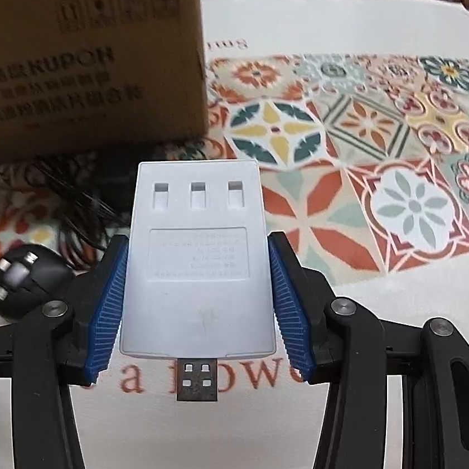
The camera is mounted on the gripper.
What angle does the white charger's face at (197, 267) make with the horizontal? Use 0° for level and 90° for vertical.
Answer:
9°
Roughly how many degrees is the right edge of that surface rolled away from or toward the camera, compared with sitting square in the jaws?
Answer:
1° toward the camera
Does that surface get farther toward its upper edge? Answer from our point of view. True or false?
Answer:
True
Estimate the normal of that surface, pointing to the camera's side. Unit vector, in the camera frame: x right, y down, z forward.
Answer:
(0.07, -0.43, -0.90)
